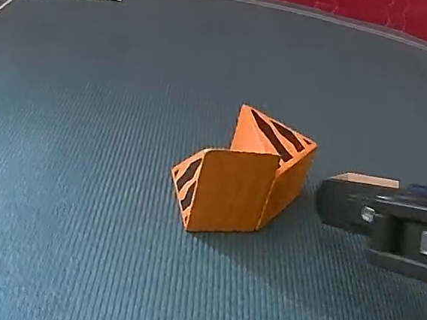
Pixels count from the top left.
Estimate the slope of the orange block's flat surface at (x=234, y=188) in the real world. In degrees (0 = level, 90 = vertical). 89 deg.
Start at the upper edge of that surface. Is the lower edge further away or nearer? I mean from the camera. Further away.
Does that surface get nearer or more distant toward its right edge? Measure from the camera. More distant.
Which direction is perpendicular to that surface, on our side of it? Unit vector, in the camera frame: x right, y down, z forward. [0.27, 0.57, -0.78]
